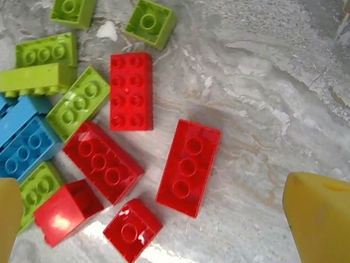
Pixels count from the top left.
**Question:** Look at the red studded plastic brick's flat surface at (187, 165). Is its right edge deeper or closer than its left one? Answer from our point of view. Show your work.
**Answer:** Normal (right, down, forward): [-0.25, -0.01, -0.97]
Result: closer

